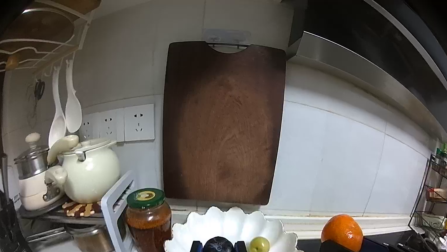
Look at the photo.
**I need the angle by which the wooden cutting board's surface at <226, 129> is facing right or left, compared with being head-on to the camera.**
1° right

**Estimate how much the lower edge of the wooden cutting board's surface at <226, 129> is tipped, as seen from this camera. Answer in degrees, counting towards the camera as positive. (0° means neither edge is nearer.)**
-4

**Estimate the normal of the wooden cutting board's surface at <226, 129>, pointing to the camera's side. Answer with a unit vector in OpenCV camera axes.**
(0.00, 0.04, -1.00)

